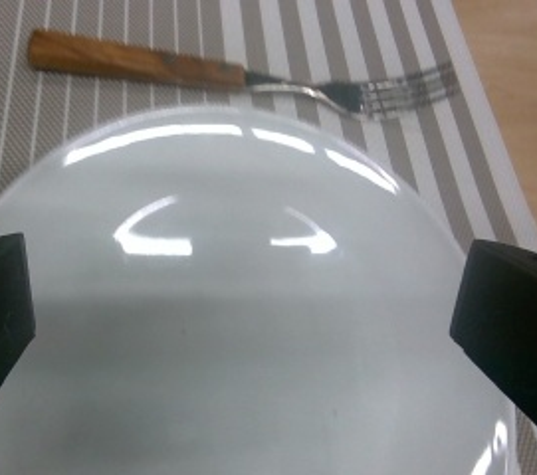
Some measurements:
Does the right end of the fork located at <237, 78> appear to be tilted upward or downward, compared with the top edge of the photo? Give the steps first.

Ends: right <451, 112>; left <28, 48>
Result: downward

